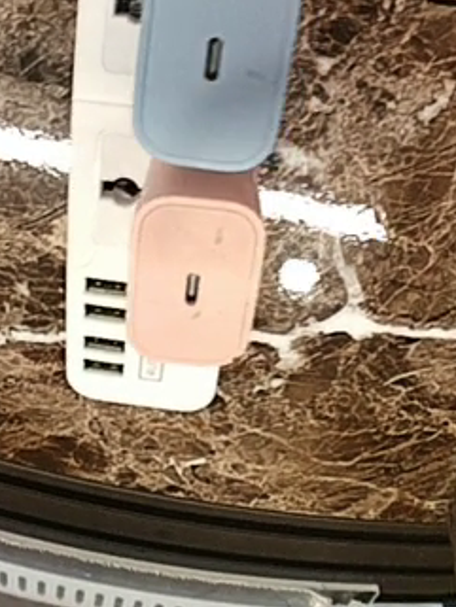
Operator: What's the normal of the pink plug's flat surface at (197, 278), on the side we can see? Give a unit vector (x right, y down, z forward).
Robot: (0.00, 0.57, -0.82)
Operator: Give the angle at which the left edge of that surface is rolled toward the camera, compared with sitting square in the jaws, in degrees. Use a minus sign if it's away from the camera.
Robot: -1
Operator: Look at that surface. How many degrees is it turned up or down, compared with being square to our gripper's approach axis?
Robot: Up by 3 deg
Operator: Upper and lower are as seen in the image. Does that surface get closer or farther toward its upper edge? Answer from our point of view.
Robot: Closer
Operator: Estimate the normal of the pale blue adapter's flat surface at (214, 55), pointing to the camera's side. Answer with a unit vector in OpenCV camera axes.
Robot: (-0.03, 0.57, -0.82)
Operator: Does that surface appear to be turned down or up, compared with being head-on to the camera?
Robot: Down
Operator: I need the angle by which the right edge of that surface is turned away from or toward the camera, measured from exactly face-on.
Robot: Toward the camera by 3 deg
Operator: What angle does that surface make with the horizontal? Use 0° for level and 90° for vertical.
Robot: 1 deg
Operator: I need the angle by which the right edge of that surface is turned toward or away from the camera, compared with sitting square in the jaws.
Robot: Toward the camera by 3 deg
